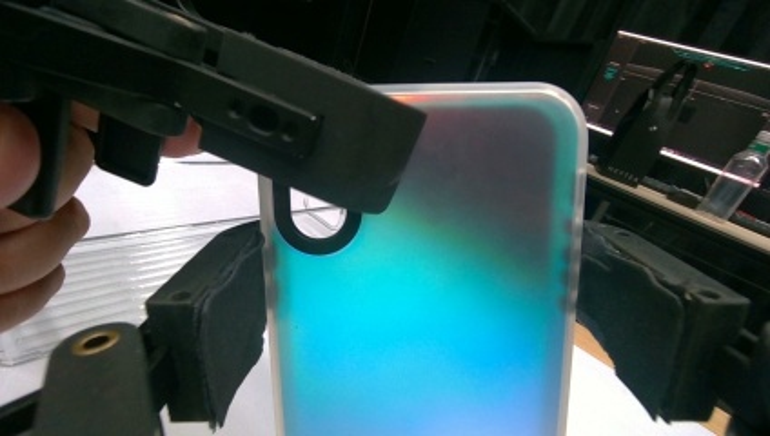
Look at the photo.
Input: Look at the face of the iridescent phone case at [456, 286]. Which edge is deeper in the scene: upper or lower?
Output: lower
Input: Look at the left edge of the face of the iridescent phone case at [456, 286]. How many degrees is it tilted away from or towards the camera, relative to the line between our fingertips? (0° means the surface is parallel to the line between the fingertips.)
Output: 1 degree away
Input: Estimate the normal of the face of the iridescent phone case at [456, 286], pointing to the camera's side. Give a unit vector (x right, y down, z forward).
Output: (-0.02, 0.12, -0.99)
